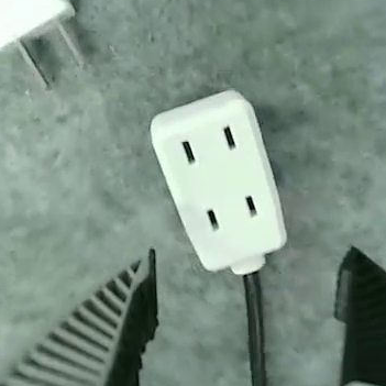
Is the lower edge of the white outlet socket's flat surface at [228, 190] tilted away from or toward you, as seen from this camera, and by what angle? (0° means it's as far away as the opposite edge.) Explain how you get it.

Normal (right, down, forward): (0.02, 0.36, -0.93)
Result: away from me by 21 degrees

